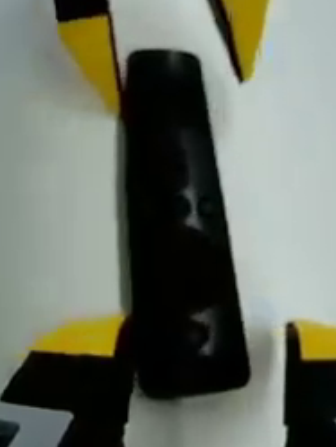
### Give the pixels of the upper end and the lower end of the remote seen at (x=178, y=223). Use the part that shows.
(x=162, y=49) and (x=199, y=395)

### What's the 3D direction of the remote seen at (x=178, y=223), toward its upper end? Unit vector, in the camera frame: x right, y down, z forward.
[-0.08, -0.94, 0.34]

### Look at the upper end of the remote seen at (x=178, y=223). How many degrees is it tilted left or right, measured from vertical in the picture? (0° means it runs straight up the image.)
Left by 6 deg

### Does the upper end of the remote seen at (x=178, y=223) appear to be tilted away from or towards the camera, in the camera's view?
Away

